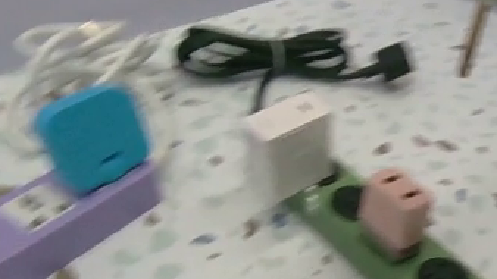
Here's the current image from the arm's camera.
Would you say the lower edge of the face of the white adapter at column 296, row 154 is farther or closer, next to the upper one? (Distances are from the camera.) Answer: Farther
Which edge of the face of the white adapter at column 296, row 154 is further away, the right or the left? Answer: Right
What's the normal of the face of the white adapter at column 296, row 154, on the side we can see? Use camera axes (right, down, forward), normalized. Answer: x=0.54, y=0.46, z=-0.70
